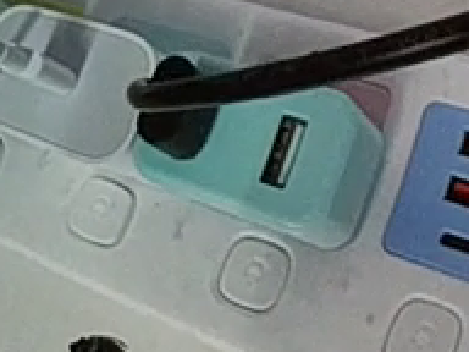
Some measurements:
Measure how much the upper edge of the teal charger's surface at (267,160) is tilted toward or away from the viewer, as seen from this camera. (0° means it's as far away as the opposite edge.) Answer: Away from the viewer by 3 degrees
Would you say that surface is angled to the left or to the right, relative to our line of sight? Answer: To the left
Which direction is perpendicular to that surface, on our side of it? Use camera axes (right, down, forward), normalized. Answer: (-0.21, -0.03, -0.98)
